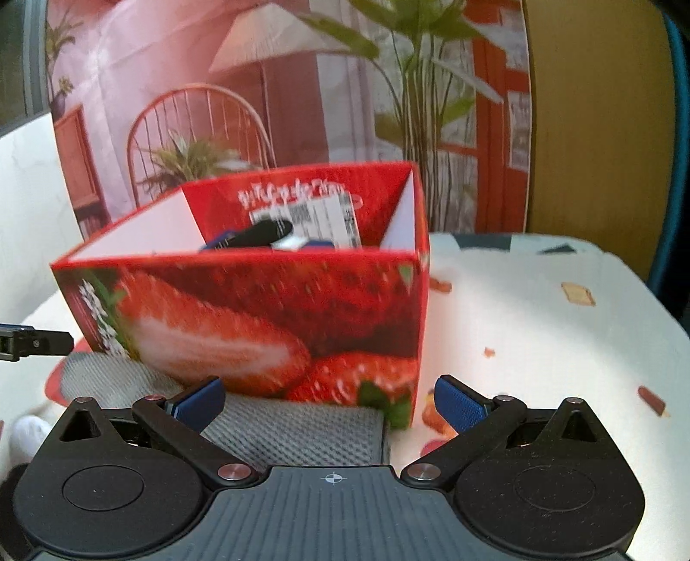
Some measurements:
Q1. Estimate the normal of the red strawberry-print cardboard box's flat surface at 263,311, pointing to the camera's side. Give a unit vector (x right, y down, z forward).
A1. x=-0.20, y=0.50, z=-0.84

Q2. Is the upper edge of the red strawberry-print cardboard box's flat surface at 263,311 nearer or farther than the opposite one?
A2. nearer

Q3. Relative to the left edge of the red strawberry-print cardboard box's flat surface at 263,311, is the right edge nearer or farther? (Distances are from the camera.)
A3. nearer

